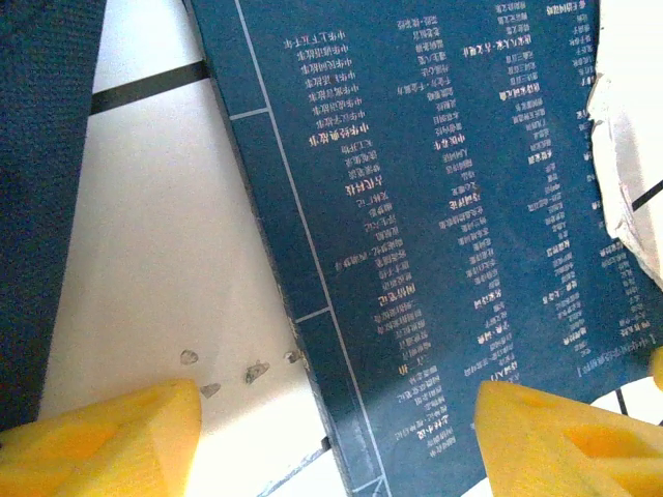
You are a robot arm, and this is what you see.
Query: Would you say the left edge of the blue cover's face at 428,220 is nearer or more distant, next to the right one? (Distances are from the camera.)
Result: nearer
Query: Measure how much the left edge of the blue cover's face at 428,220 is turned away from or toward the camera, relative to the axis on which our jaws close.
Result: toward by 24°
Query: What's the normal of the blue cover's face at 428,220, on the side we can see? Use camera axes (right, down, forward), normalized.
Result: x=0.40, y=0.02, z=-0.92
